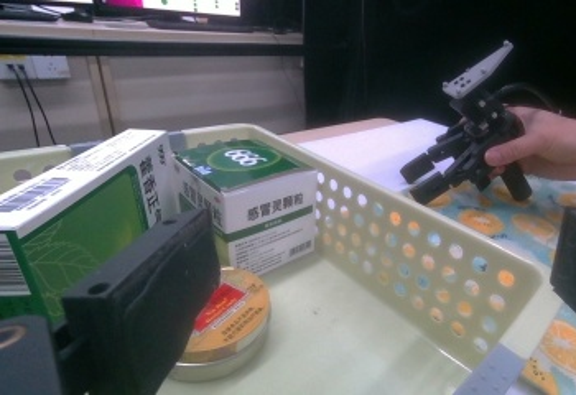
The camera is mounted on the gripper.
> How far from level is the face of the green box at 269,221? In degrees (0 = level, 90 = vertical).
87°
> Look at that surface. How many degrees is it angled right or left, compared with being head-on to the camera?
36° right
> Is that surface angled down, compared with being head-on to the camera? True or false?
True
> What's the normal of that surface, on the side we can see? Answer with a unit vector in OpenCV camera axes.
x=0.58, y=0.35, z=-0.74
